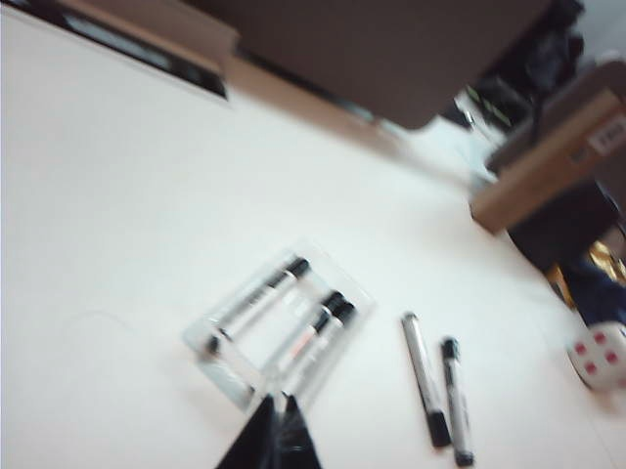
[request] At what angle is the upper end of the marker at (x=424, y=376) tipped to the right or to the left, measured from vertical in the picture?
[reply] 15° to the left.
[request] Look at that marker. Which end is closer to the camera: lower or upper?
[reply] The lower end.
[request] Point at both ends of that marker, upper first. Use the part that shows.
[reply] (x=406, y=312) and (x=443, y=446)
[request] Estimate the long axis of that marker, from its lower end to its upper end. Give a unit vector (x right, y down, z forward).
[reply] x=-0.08, y=-0.71, z=0.69
